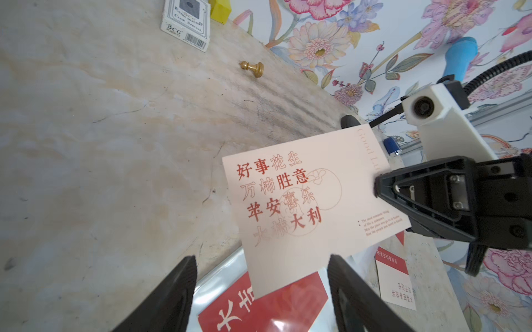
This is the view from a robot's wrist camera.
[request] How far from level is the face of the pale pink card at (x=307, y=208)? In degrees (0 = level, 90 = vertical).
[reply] 28°.
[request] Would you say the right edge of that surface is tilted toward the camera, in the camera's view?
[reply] No.
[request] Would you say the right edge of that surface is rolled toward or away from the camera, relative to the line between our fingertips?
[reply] Away.
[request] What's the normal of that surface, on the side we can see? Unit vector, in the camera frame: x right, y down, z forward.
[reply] (0.18, -0.28, -0.94)
